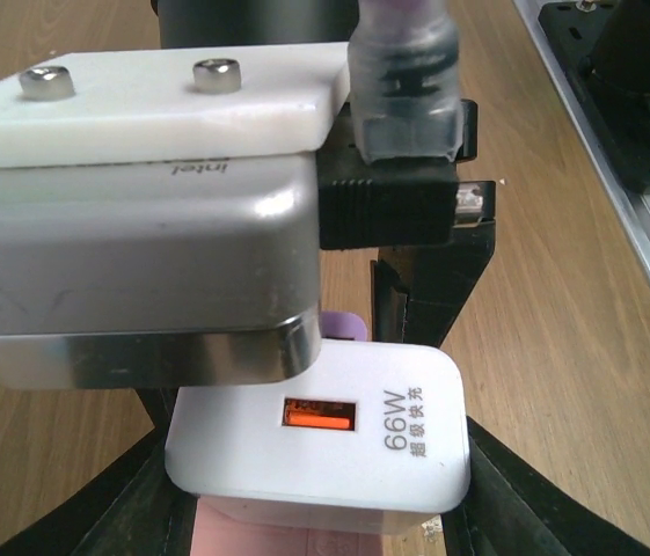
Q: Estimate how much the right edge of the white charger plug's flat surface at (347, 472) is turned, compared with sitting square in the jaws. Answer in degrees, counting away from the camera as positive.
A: -2
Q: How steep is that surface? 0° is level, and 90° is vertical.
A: 2 degrees
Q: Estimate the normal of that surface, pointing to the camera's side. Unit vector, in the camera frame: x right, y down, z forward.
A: [-0.03, -0.49, -0.87]
